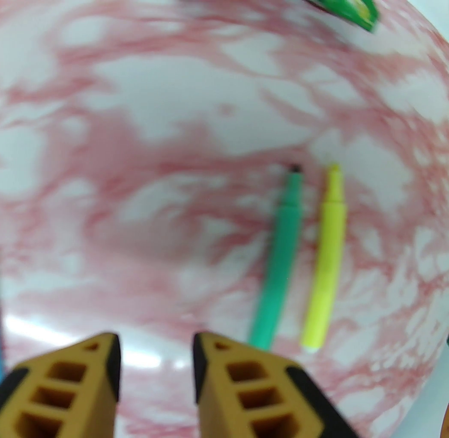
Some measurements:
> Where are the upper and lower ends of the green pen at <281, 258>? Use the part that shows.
<294, 165> and <259, 348>
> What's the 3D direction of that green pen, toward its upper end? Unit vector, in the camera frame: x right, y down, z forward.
x=0.15, y=-0.99, z=0.00
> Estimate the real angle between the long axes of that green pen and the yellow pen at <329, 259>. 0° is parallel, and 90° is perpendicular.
4°
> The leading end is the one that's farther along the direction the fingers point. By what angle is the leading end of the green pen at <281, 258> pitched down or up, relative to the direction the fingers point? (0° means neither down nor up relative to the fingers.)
62° up
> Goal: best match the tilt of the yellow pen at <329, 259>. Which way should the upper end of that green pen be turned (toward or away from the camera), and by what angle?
turn it 1° toward the camera
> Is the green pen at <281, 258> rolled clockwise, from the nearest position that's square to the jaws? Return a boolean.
true
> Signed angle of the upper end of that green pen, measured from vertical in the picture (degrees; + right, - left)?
11
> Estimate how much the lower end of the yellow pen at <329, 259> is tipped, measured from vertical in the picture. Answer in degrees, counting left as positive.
8
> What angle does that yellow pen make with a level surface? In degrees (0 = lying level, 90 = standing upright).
2°
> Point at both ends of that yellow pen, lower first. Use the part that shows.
<308, 352> and <335, 163>
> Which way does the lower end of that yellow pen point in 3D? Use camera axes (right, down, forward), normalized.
x=-0.09, y=1.00, z=0.01
